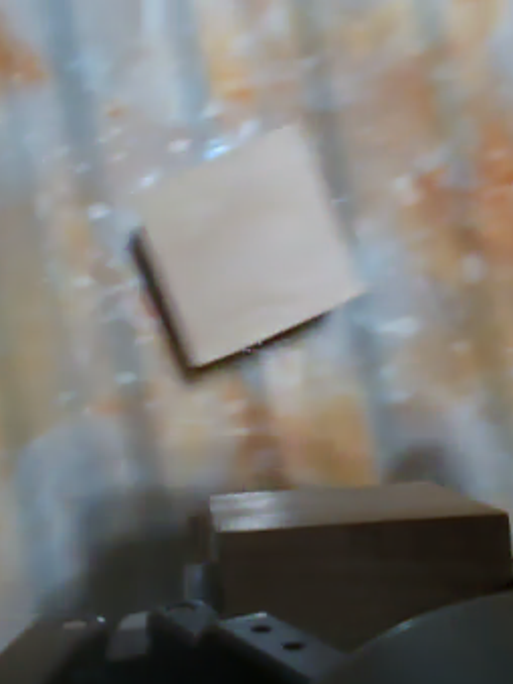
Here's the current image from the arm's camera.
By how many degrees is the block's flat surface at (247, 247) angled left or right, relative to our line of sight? 4 degrees right
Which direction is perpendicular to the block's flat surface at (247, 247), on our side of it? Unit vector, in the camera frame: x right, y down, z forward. (0.08, -0.02, -1.00)
